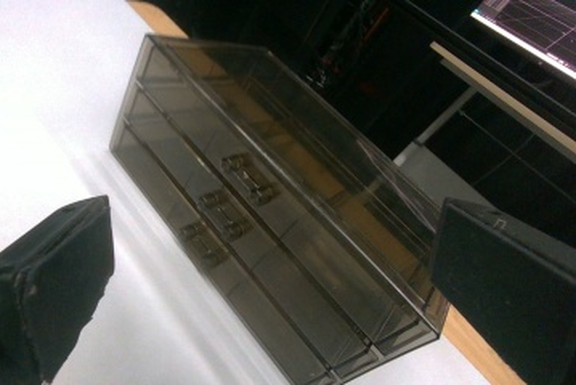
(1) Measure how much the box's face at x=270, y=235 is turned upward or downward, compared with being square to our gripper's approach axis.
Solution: 1° up
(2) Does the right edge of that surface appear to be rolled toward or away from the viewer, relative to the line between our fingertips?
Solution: toward
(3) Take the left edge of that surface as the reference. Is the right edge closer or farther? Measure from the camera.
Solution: closer
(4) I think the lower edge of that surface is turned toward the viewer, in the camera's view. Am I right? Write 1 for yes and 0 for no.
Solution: 0
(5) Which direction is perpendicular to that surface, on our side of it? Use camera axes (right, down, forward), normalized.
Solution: [-0.50, 0.23, -0.84]
